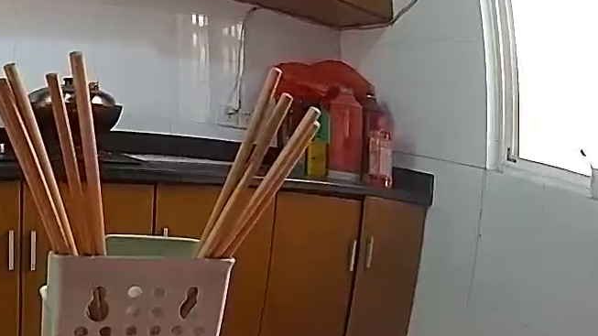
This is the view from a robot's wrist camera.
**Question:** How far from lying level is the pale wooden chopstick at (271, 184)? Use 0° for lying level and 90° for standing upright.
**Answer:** 62 degrees

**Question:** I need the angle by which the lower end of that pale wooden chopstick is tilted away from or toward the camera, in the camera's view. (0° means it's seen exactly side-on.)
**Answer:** away by 4 degrees

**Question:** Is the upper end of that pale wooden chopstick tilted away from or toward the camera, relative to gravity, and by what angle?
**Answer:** toward by 2 degrees

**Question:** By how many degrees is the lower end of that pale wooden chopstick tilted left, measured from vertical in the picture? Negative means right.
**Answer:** 33

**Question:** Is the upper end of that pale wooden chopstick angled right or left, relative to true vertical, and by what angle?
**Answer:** right by 28 degrees

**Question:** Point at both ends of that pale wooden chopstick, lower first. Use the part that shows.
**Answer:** (221, 258) and (318, 110)

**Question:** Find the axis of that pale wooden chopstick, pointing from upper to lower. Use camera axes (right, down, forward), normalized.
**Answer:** x=-0.58, y=0.82, z=0.01

